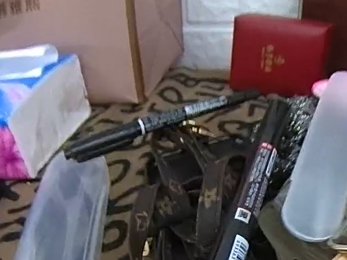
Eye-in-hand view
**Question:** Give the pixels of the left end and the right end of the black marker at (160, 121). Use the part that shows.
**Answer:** (66, 158) and (258, 91)

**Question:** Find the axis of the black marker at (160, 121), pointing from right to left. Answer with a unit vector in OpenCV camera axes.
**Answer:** (-0.89, 0.29, -0.35)

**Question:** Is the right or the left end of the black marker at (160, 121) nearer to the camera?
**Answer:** left

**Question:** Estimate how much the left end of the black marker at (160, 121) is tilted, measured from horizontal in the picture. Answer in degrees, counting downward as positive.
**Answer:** 19

